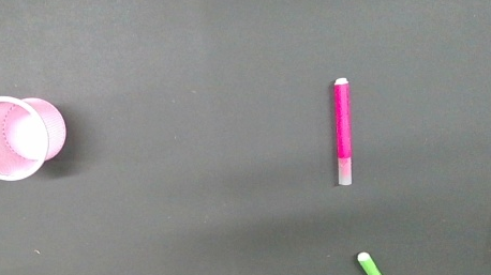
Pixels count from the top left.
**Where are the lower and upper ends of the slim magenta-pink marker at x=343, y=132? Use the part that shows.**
x=345, y=184 and x=341, y=78

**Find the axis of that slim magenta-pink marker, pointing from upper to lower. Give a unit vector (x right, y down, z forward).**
[0.11, 0.98, 0.16]

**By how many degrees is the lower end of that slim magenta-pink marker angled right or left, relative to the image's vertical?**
2° right

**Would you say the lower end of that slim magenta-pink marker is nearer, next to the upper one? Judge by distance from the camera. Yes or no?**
no

